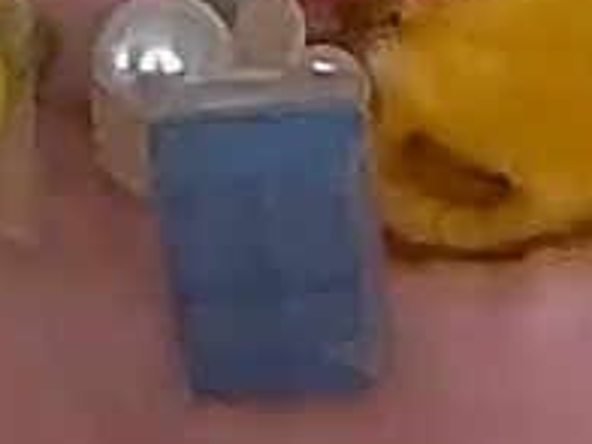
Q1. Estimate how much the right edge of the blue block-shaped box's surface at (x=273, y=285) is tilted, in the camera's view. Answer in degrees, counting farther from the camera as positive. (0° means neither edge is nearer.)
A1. -6

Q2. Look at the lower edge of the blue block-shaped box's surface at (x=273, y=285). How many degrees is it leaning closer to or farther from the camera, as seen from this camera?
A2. farther by 29 degrees

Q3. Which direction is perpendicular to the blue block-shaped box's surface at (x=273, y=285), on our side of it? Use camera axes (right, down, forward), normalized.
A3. (-0.07, 0.46, -0.88)

